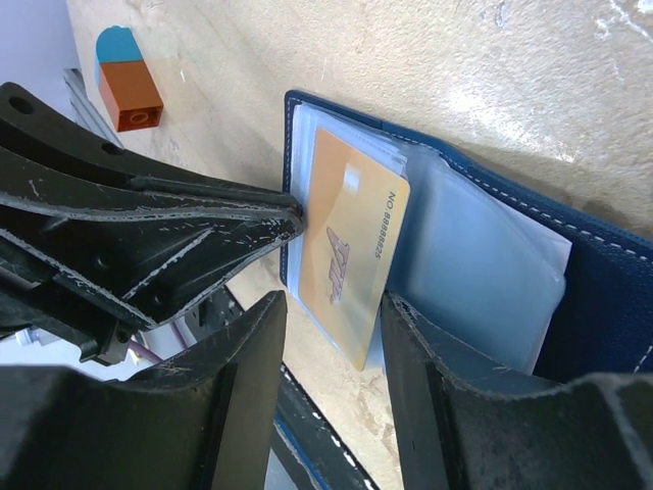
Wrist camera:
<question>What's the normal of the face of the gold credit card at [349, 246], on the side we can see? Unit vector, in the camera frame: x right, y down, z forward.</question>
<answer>x=-0.84, y=0.19, z=-0.50</answer>
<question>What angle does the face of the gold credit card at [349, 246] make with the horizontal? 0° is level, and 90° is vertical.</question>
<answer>9 degrees</answer>
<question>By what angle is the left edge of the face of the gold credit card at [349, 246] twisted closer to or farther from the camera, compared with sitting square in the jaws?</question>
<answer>56 degrees farther from the camera</answer>
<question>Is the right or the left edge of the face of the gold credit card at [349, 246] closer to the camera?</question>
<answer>the right edge</answer>
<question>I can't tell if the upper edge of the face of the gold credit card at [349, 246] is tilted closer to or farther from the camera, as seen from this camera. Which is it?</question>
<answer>closer to the camera</answer>
